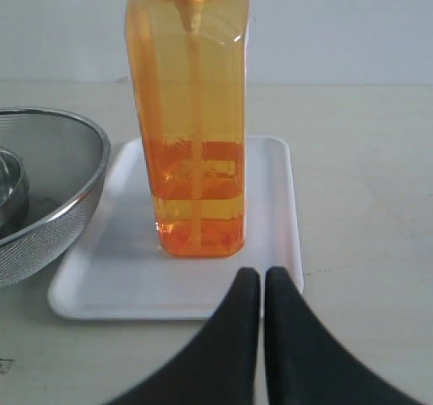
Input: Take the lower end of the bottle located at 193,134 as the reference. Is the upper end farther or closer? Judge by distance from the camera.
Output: closer
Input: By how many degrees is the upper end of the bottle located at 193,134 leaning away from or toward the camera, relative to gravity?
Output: toward by 1°
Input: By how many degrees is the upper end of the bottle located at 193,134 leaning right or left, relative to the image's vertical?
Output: left by 7°
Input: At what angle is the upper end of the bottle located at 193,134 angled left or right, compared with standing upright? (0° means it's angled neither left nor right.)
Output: 0°
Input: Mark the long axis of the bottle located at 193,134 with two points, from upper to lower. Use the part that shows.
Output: 177,0 and 207,257
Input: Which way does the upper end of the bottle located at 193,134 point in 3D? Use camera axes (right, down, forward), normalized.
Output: [-0.07, -0.77, -0.63]
